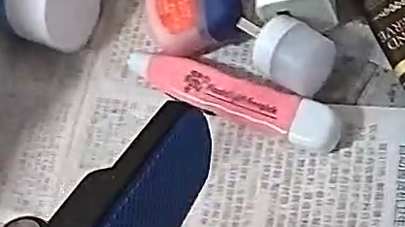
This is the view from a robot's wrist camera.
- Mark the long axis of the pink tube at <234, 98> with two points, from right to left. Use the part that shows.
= <341, 135> and <130, 56>
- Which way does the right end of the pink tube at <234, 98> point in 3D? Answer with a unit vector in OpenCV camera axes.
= (0.80, 0.31, -0.51)
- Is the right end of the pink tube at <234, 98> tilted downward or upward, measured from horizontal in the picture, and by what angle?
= 21° down
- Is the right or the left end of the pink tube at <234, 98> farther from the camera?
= left
